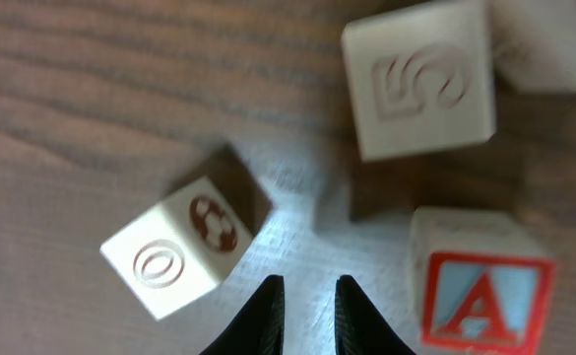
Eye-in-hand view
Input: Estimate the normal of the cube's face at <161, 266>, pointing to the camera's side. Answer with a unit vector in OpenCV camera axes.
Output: [-0.25, 0.26, -0.93]
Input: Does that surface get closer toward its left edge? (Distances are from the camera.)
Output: No.
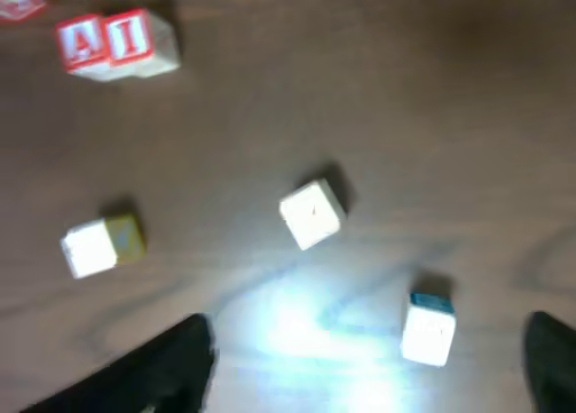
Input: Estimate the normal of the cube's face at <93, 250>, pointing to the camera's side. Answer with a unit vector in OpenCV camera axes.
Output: [-0.27, 0.12, -0.95]
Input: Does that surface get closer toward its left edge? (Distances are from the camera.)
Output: No.
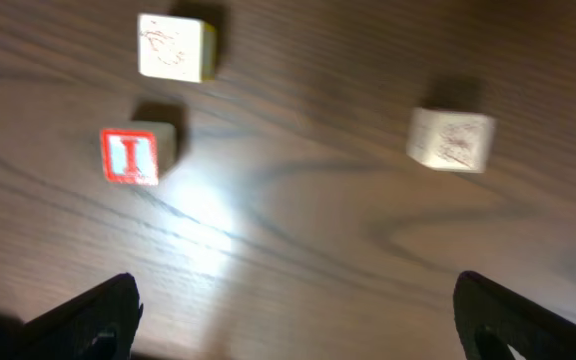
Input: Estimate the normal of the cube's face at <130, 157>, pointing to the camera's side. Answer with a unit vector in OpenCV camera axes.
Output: [0.03, 0.32, -0.95]
